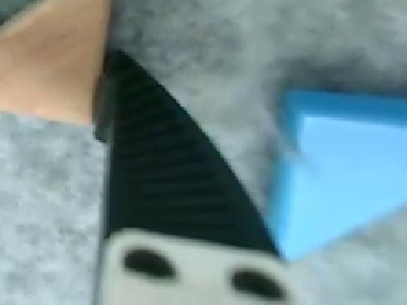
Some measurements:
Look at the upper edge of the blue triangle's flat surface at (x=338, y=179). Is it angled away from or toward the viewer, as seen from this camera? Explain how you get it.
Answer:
Normal (right, down, forward): [0.16, 0.63, -0.76]
Result: Toward.
